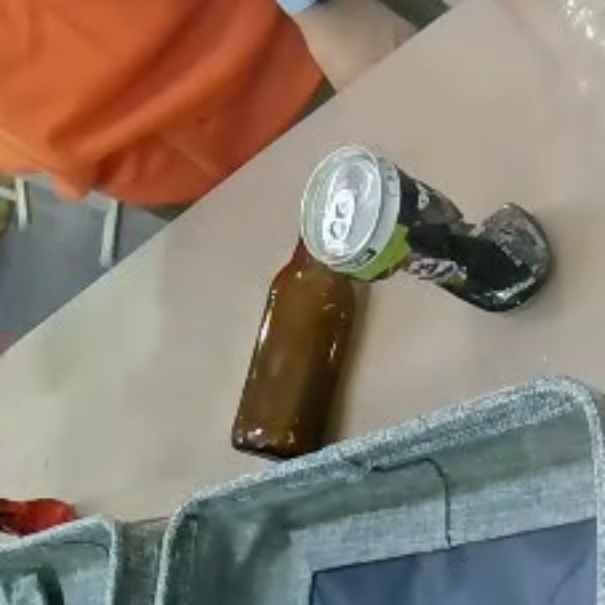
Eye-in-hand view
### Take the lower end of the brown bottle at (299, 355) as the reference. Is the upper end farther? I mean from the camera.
Yes.

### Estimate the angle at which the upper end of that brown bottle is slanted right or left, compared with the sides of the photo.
Right by 15 deg.

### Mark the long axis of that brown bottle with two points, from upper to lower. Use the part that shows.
(326, 250) and (271, 459)

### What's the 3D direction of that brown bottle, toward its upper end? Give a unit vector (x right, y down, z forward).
(0.25, -0.94, 0.25)

